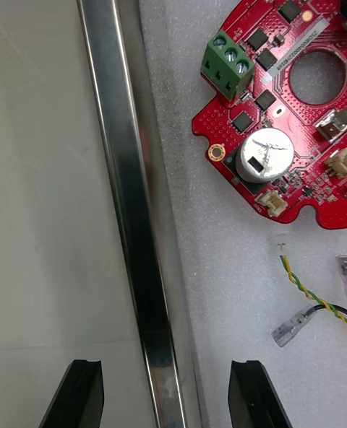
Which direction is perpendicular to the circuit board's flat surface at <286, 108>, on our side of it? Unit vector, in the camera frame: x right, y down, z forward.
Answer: (-0.09, 0.03, -1.00)
